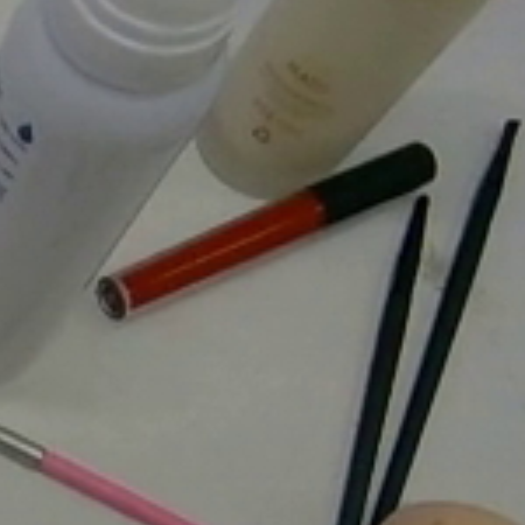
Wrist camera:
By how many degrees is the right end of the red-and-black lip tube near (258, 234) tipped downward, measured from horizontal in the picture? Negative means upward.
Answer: -24
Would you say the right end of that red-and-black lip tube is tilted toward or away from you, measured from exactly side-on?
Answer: away
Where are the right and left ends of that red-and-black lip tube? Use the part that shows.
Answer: (434, 157) and (100, 304)
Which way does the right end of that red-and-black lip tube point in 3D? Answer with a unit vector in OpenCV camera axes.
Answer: [0.76, -0.34, 0.56]
